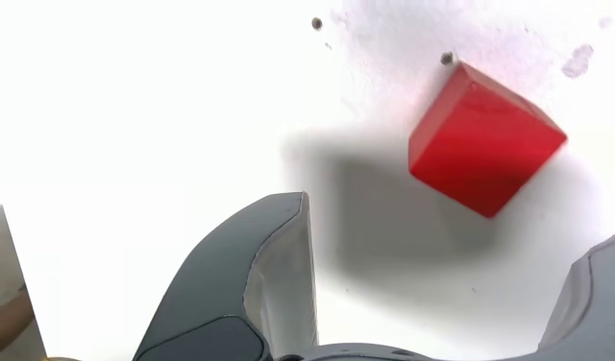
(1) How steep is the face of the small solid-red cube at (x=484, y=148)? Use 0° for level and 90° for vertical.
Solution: 1°
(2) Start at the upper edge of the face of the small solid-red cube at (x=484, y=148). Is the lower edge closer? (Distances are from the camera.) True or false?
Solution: false
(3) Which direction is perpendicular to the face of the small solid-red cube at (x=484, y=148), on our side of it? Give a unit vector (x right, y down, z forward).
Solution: x=-0.23, y=0.43, z=-0.87
